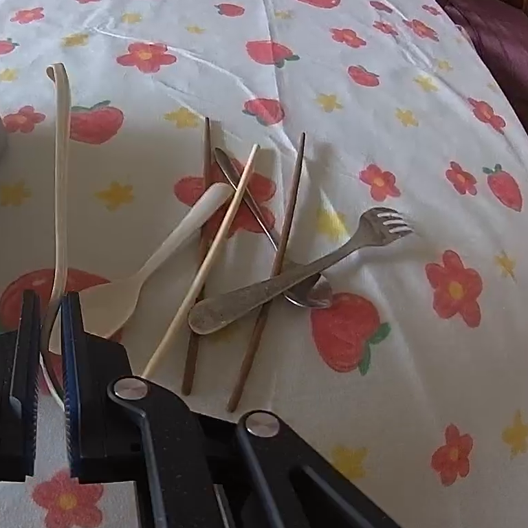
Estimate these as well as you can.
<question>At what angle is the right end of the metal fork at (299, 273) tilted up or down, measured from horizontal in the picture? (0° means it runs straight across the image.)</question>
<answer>up by 28°</answer>
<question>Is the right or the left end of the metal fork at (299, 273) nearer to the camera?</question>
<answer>left</answer>
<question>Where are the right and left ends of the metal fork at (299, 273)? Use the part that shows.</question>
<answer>(403, 212) and (189, 326)</answer>
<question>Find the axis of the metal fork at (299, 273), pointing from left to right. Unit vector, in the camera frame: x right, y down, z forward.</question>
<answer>x=0.84, y=-0.38, z=0.39</answer>
